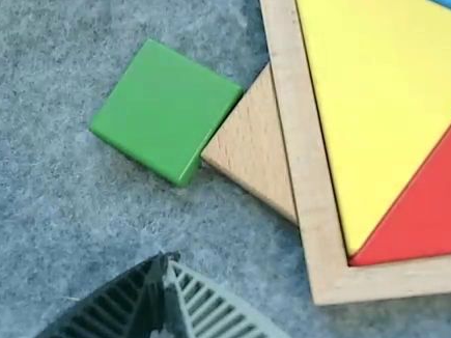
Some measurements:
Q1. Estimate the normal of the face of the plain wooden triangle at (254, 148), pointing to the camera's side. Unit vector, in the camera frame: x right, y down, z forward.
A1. [-0.13, -0.21, -0.97]

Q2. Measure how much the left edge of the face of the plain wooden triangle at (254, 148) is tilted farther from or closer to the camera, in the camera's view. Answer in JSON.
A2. {"direction": "farther", "degrees": 4}

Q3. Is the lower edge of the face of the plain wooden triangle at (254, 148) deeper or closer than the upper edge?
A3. Closer

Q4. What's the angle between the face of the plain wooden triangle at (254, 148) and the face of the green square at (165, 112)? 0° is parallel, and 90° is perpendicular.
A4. 2 degrees

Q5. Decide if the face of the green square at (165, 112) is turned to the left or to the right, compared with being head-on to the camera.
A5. Left

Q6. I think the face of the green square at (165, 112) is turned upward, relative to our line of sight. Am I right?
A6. Yep

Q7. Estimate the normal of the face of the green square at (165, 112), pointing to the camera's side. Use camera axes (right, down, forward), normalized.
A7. [-0.11, -0.24, -0.97]

